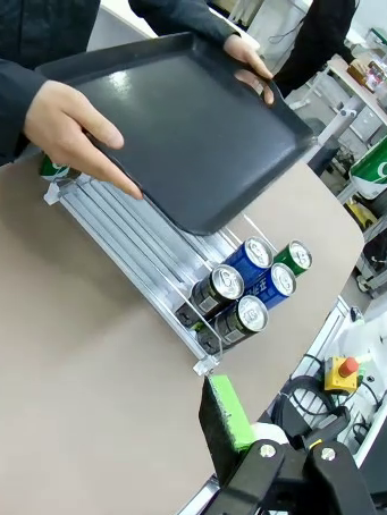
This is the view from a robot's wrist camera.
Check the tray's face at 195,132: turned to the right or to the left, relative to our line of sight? To the right
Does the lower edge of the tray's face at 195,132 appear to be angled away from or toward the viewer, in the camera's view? Toward the viewer
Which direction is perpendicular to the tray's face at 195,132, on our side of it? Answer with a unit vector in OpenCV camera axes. x=0.44, y=-0.48, z=-0.76
